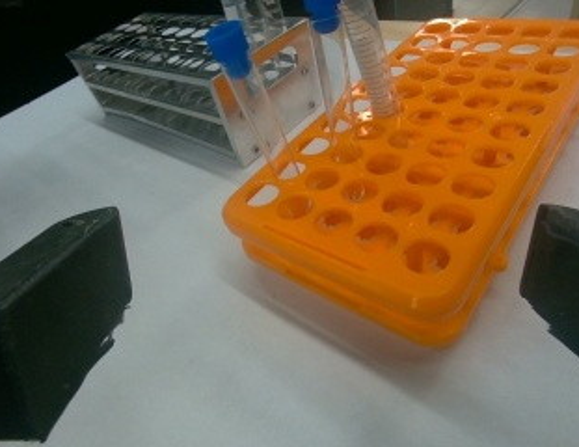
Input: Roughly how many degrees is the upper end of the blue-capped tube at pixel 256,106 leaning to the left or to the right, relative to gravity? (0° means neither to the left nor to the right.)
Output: left by 5°
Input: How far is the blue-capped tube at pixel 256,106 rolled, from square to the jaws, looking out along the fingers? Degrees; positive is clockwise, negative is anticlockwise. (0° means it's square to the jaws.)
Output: -20
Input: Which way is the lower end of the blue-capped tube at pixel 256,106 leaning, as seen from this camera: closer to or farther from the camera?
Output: farther
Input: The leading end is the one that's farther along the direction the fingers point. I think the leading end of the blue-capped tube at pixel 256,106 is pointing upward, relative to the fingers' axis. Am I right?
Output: no
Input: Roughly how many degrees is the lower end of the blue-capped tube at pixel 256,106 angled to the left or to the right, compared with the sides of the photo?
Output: right by 24°
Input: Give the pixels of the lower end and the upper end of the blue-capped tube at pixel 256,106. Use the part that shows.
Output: 288,178 and 220,24
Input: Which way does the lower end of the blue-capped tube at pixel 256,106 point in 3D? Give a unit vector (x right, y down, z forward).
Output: [0.30, 0.60, 0.74]
